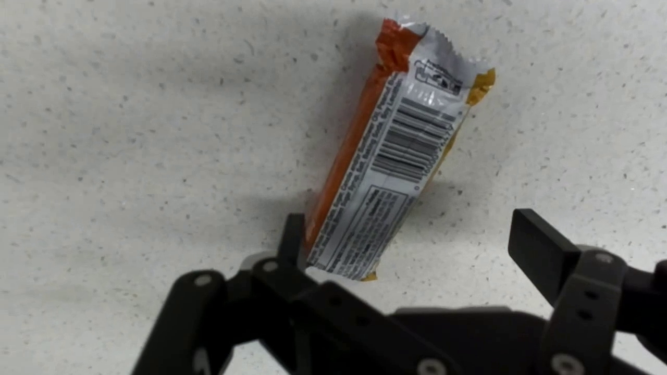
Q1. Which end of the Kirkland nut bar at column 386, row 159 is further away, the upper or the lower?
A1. lower

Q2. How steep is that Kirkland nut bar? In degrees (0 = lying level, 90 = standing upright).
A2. 3°

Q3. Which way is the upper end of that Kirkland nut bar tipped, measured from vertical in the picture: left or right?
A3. right

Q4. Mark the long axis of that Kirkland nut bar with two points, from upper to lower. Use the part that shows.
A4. column 451, row 36 and column 326, row 273

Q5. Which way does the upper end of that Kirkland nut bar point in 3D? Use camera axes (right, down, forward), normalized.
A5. [0.40, -0.83, -0.40]

